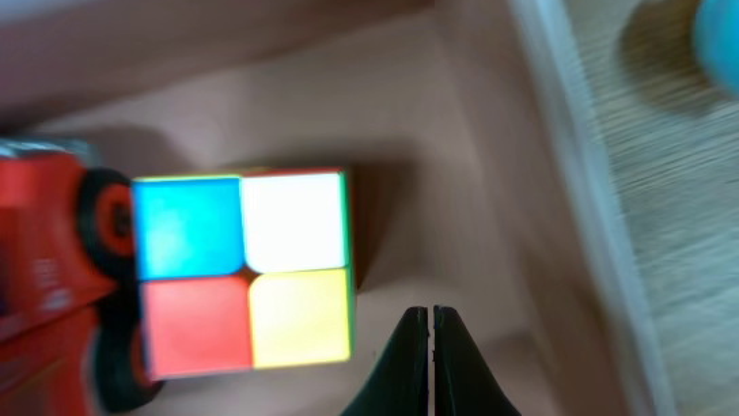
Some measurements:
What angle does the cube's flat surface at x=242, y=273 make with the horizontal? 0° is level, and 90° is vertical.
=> 3 degrees
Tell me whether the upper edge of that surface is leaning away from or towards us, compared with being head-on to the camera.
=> towards
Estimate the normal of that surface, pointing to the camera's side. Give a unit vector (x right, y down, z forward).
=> x=-0.01, y=0.09, z=-1.00
